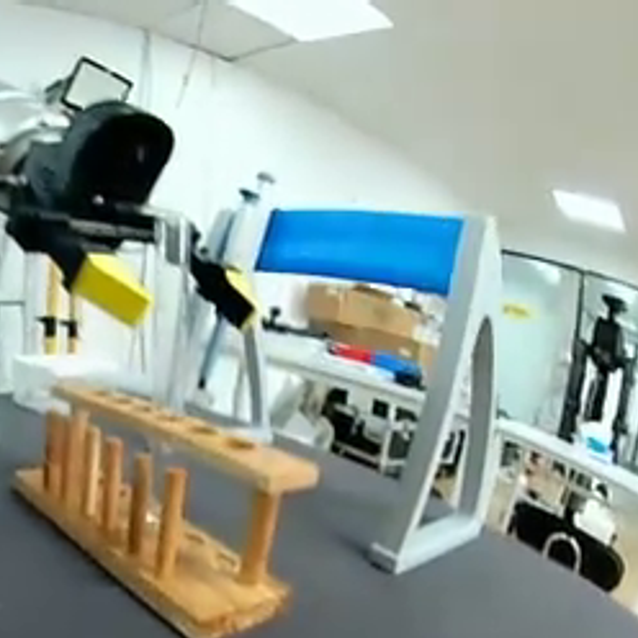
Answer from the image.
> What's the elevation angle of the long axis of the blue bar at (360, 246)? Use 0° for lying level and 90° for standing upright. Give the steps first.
Ends: right (464, 262); left (256, 240)
Axis, left to right (right, down, forward): x=0.77, y=0.11, z=-0.63
Up: x=0.14, y=-0.99, z=0.02
Result: 1°
